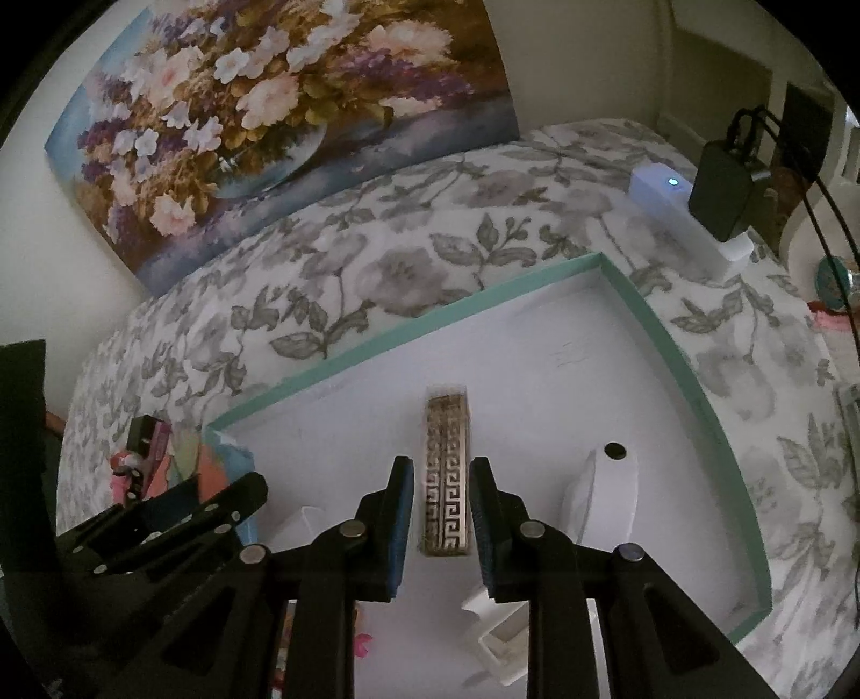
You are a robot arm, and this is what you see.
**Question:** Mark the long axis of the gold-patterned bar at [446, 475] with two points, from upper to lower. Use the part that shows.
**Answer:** [445, 393] and [446, 555]

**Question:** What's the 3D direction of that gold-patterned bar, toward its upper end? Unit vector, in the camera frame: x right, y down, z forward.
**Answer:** x=0.01, y=-0.84, z=0.55

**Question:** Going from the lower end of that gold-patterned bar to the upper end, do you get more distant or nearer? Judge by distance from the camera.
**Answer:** More distant.

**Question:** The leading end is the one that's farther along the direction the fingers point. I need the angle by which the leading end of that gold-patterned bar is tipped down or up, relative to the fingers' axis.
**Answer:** 47° up.

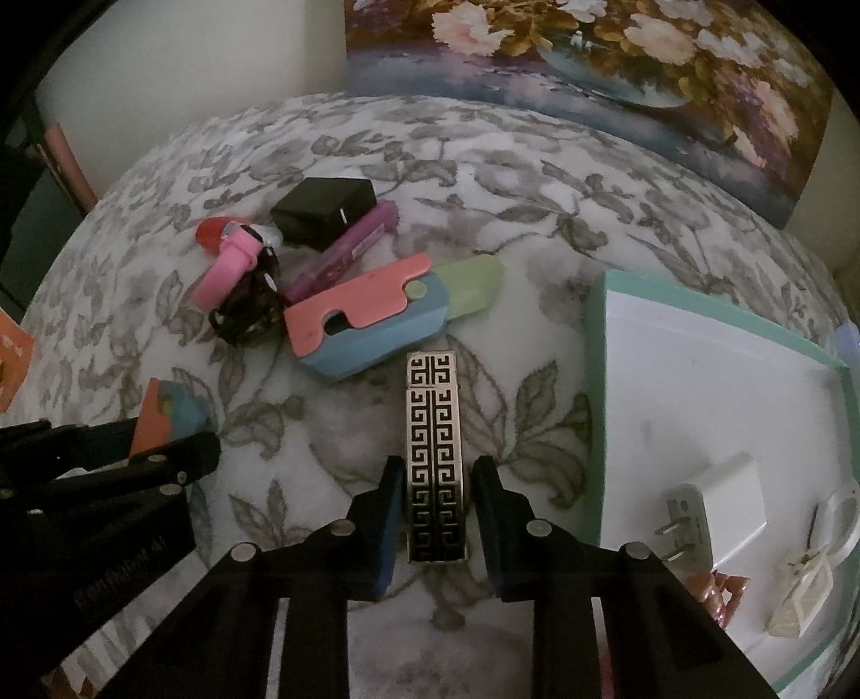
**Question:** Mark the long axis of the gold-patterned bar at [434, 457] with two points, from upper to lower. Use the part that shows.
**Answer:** [431, 351] and [437, 562]

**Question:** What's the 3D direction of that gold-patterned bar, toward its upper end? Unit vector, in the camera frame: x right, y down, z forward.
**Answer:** x=-0.02, y=-0.89, z=0.45

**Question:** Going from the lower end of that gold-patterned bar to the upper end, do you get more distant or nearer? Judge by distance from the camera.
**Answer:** More distant.

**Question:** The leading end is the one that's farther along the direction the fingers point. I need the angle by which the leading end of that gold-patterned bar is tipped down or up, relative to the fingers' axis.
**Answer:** 53° up.

